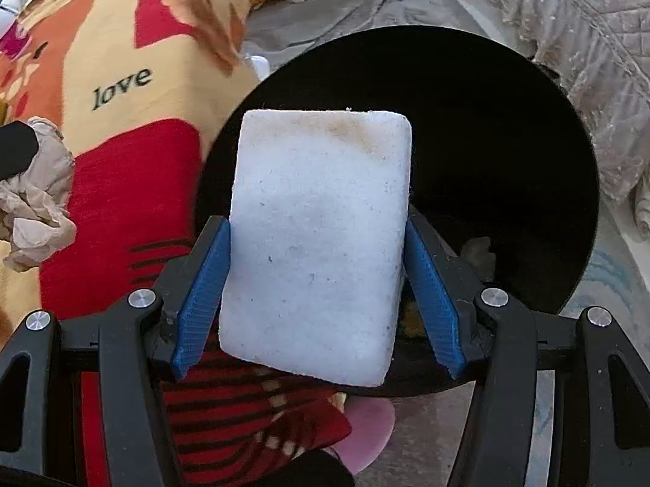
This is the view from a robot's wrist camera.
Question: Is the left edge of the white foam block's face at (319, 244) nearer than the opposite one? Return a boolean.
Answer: false

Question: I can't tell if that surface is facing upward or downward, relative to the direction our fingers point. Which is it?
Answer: upward

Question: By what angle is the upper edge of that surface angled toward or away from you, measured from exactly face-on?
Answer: 1 degree toward me

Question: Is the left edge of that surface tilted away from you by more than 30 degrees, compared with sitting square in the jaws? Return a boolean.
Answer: false

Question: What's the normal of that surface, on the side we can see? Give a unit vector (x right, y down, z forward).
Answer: [-0.25, 0.02, -0.97]

